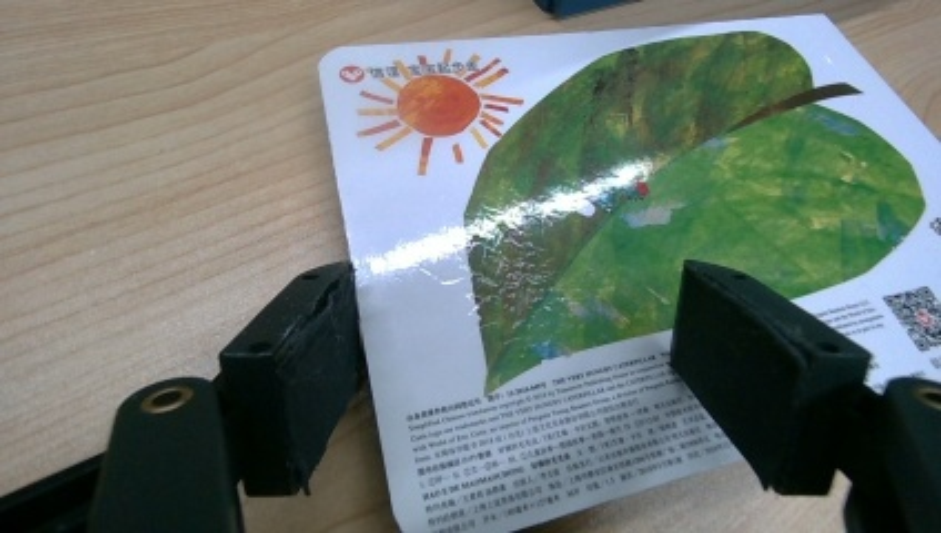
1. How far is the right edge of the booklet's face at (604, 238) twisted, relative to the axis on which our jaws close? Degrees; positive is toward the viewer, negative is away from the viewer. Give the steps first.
Normal (right, down, forward): [0.12, -0.45, -0.89]
Line between the fingertips: [1.00, 0.00, 0.00]
Result: -7
